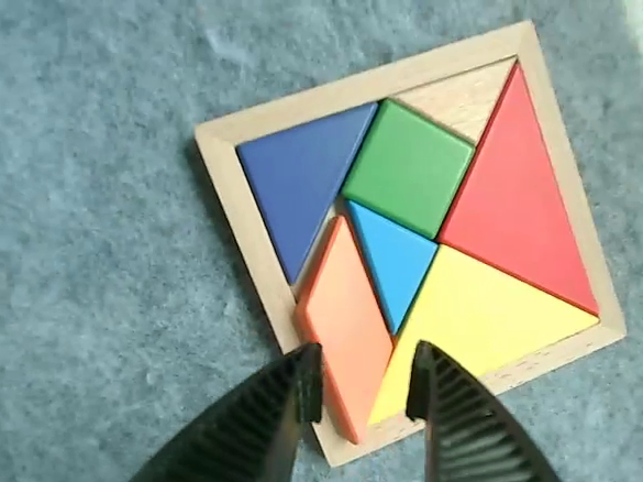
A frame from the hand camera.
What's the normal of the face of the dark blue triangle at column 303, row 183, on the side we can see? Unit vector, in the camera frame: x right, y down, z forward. [0.14, -0.02, -0.99]
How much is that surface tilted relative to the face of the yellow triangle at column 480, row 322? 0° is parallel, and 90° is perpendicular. 1°
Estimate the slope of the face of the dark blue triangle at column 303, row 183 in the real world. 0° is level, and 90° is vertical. 1°
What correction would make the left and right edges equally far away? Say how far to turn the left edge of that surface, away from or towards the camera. turn it away from the camera by 6°
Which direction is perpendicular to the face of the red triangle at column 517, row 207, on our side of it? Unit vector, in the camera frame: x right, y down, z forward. [0.15, -0.01, -0.99]
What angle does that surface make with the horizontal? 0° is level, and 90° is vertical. 1°
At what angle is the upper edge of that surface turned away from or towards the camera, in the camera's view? away from the camera by 4°
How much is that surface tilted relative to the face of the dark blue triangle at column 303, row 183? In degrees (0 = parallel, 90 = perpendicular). 1°
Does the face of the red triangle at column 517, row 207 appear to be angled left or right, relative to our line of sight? right
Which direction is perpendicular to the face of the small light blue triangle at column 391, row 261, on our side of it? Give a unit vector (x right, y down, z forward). [0.13, 0.00, -0.99]
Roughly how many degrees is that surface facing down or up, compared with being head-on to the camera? down by 2°
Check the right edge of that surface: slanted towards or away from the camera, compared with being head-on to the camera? away from the camera
